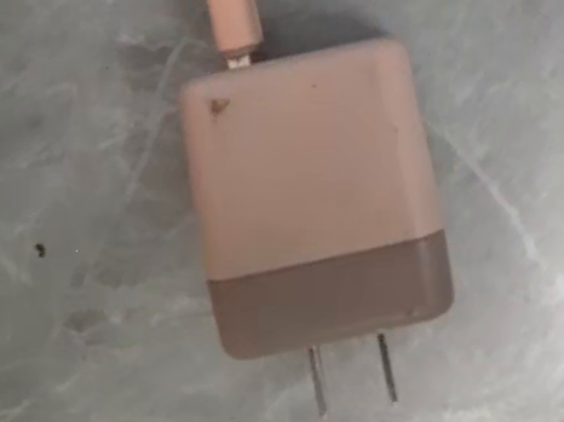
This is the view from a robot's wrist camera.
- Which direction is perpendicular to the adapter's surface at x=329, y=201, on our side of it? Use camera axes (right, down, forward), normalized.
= x=-0.13, y=0.17, z=-0.98
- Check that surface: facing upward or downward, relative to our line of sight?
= Down.
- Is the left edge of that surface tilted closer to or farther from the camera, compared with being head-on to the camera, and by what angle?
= 5 degrees farther.
